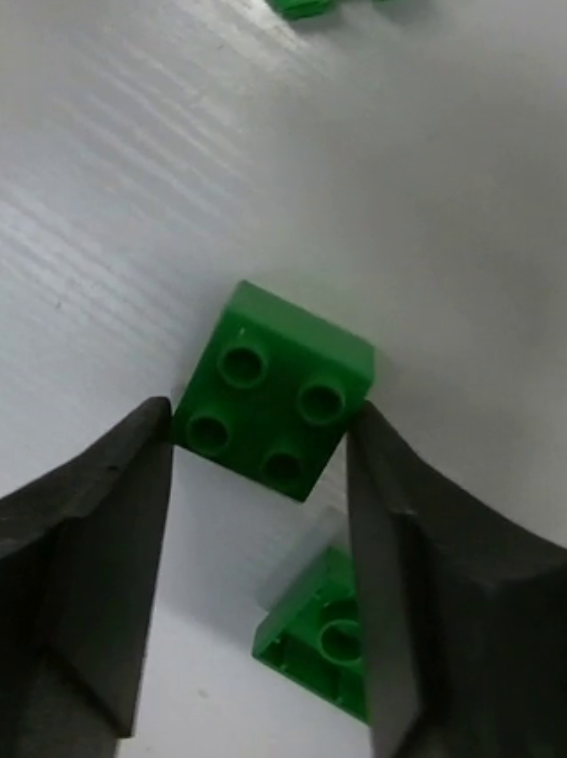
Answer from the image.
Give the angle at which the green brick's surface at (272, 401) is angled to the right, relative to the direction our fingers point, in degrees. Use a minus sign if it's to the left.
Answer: -5
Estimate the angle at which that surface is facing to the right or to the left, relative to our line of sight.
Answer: left by 6 deg
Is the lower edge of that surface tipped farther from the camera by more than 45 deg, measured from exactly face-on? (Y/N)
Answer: N
